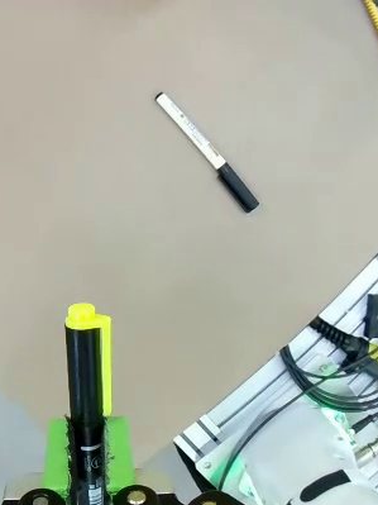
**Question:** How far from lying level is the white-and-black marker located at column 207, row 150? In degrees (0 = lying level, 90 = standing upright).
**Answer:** 4 degrees

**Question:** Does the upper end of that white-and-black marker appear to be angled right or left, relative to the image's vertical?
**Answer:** left

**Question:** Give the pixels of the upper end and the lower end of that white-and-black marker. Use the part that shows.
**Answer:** column 158, row 94 and column 254, row 208

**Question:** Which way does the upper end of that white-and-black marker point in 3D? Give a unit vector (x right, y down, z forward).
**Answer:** x=-0.62, y=-0.78, z=-0.09

